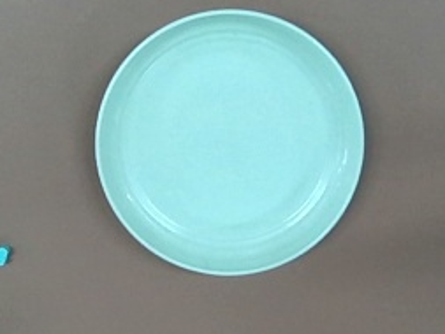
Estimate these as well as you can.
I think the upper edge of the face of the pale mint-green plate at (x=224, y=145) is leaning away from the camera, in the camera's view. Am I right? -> No.
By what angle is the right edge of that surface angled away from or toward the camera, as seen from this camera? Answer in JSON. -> {"direction": "away", "degrees": 2}
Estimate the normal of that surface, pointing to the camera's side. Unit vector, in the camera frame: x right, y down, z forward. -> (0.03, 0.22, -0.98)
